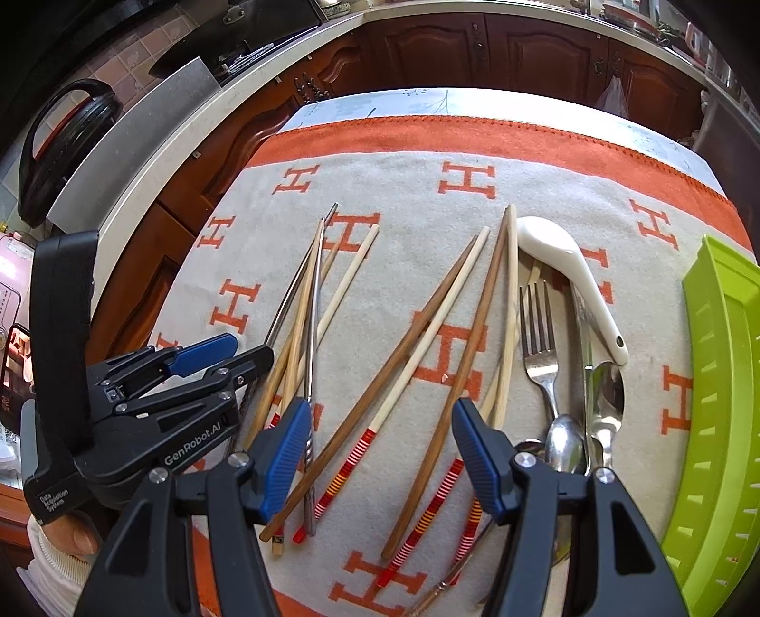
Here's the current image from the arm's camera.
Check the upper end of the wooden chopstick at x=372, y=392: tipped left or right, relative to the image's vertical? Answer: right
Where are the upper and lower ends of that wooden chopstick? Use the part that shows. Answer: x=476, y=237 and x=261, y=540
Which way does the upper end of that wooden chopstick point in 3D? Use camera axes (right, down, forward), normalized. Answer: (0.57, -0.79, 0.23)
